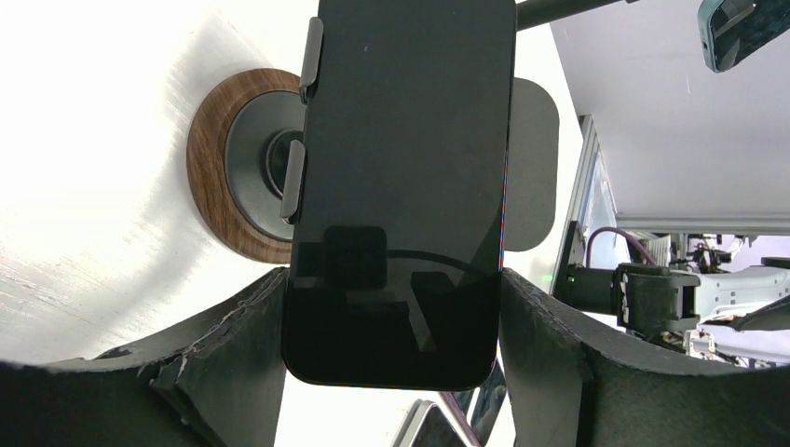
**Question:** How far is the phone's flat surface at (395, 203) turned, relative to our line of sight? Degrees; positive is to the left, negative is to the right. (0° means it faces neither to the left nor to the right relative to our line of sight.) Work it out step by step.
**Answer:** Normal (right, down, forward): (-0.01, -0.10, -0.99)
Result: 1

